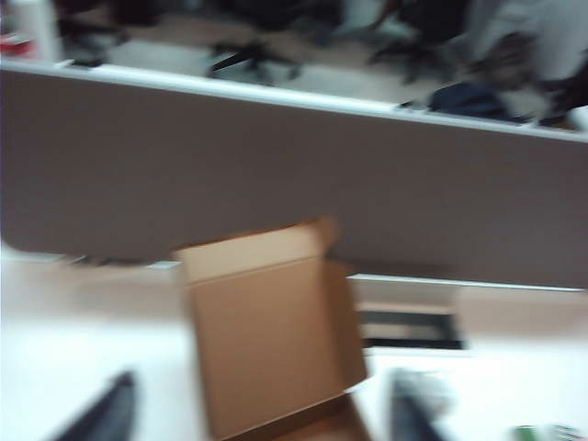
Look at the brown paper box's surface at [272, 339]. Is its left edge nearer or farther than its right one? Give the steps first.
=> Normal (right, down, forward): x=0.36, y=-0.20, z=-0.91
Result: nearer
